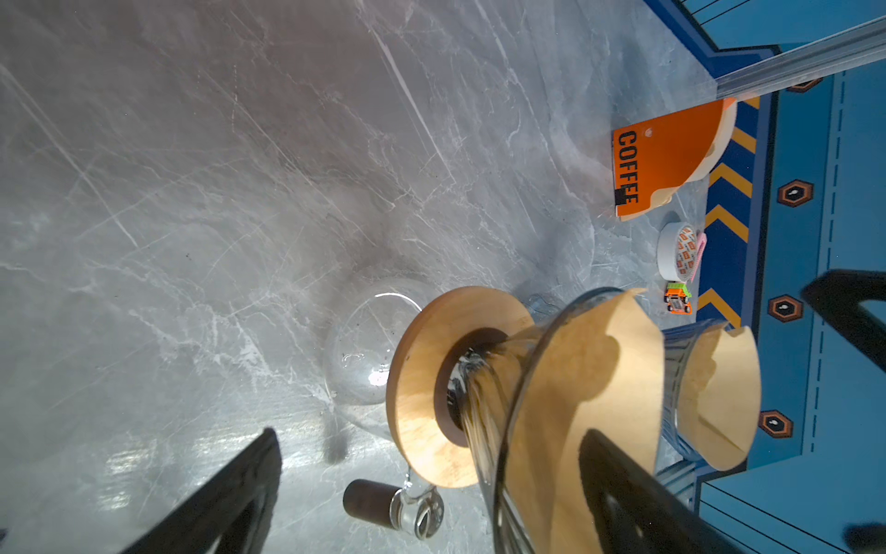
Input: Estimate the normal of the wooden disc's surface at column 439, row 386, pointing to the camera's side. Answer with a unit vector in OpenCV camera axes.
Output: (0.55, 0.05, -0.83)
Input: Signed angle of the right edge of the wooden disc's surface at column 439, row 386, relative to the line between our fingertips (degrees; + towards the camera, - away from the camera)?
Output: -31
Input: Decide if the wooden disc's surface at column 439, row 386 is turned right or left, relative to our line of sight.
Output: Right
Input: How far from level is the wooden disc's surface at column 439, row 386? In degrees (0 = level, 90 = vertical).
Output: 1°
